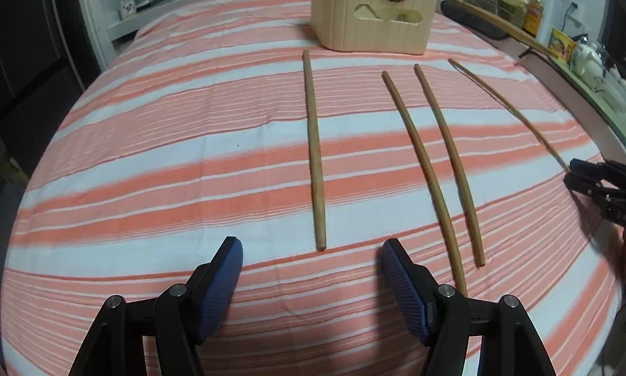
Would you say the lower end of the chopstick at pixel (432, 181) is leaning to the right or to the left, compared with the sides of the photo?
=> To the right.
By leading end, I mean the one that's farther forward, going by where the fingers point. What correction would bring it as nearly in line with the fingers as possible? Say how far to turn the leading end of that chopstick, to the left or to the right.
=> 0 deg.
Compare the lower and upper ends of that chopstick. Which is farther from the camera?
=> The upper end.
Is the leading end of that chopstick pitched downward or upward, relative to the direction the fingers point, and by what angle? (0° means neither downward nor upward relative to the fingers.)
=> 37 deg upward.
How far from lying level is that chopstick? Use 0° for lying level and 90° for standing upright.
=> 0 deg.
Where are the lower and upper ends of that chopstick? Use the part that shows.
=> (463, 297) and (383, 71)
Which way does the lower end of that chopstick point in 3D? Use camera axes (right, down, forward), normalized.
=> x=0.01, y=0.81, z=-0.59
